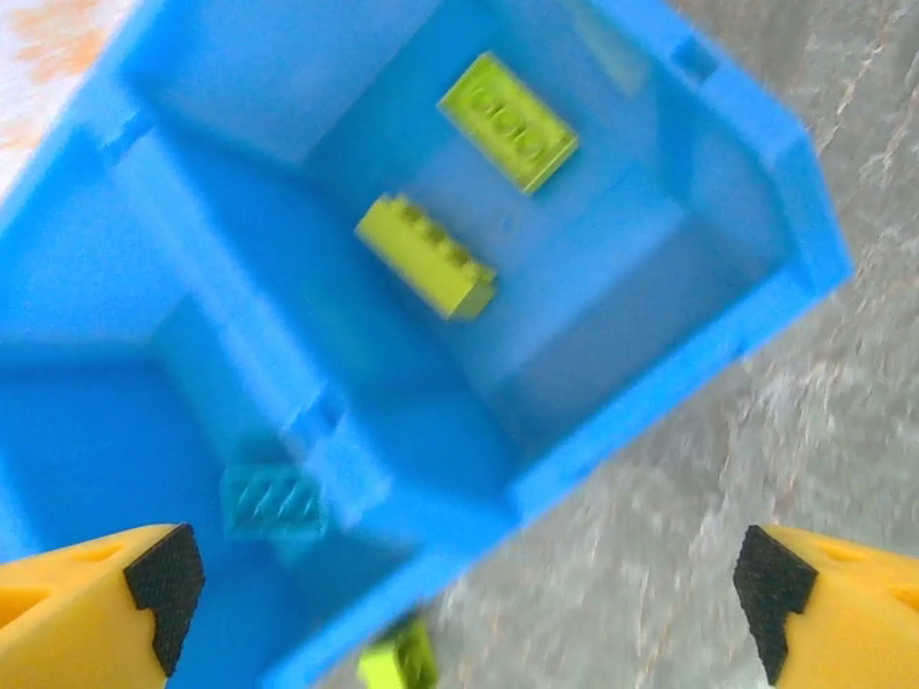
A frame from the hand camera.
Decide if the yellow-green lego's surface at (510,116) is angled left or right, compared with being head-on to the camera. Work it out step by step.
Normal (right, down, forward): (-0.35, 0.02, -0.94)
Result: Left.
